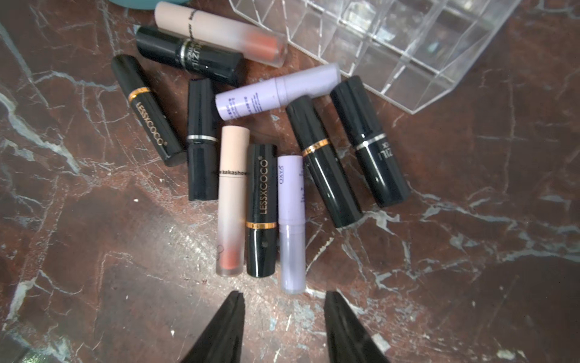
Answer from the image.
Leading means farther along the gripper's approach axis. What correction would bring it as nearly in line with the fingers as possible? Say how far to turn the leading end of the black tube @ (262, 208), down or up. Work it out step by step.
Ends: upper (263, 143); lower (261, 278)
Axis, lower to upper (right, down, forward): [0.00, -1.00, 0.04]
Fingers: [-0.02, -0.44, 0.90]
Result: Turn it 61 degrees down
